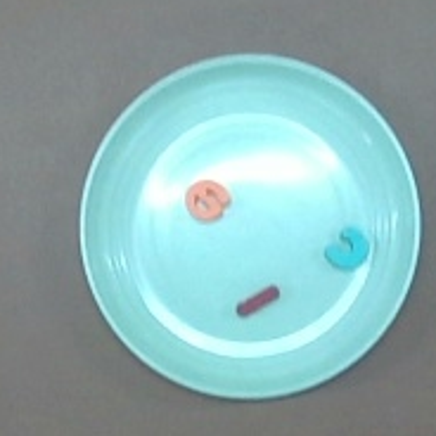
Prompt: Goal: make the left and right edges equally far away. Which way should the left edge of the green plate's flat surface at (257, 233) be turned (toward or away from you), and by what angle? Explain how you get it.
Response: Normal (right, down, forward): (0.00, -0.06, -1.00)
Result: Turn it 2° away from me

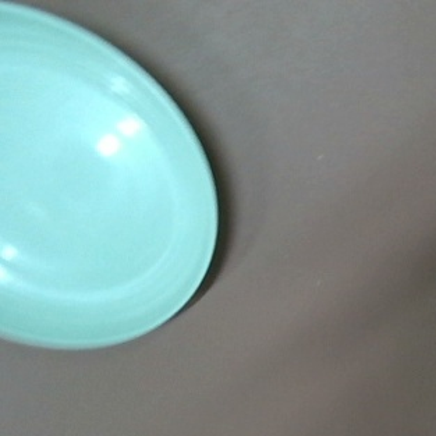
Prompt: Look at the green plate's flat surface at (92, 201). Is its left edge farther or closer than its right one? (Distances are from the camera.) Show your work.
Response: Normal (right, down, forward): (-0.22, 0.20, -0.95)
Result: Farther

